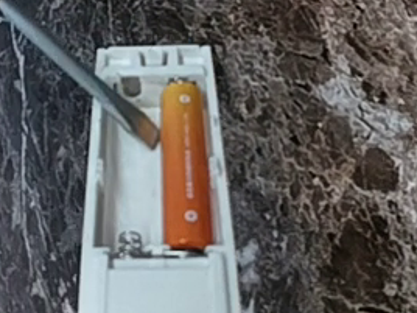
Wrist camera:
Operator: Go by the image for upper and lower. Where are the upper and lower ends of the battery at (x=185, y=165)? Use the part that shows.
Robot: (x=179, y=80) and (x=191, y=250)
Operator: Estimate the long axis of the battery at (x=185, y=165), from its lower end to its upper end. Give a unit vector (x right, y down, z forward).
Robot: (-0.08, -0.81, 0.58)
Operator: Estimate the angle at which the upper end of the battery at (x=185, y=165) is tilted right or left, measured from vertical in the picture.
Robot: 4 degrees left
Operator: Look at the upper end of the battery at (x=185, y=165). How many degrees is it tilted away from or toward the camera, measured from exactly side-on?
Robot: 36 degrees away
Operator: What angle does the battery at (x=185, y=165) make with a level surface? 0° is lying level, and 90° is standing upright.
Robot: 21 degrees
